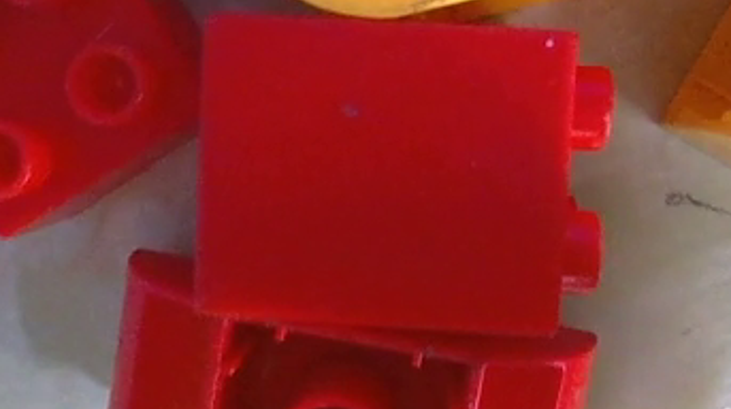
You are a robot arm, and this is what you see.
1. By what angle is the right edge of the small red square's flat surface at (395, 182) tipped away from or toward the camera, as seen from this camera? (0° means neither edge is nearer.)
3° toward the camera
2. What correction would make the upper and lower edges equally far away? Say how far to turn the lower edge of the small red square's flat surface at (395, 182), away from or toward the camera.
Turn it 6° toward the camera
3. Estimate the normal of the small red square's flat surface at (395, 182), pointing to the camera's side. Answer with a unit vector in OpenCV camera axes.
[-0.10, 0.12, -0.99]
